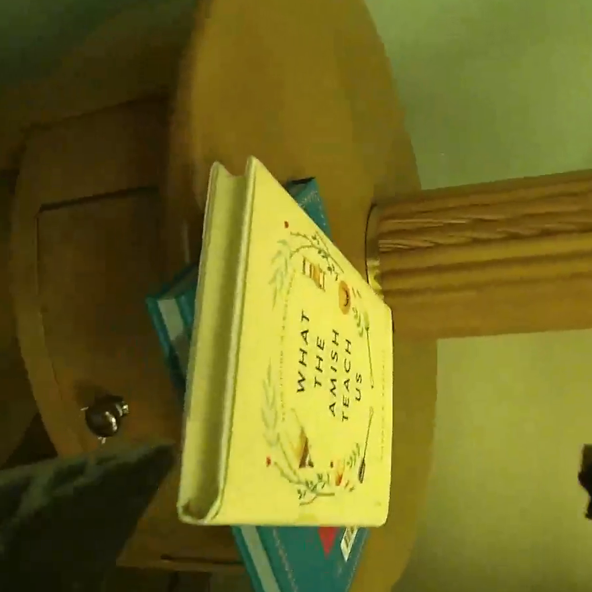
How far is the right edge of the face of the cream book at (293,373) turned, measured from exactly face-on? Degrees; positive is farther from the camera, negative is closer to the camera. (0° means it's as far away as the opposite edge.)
66
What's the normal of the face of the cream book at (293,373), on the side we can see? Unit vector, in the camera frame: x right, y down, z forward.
x=0.92, y=-0.08, z=-0.39
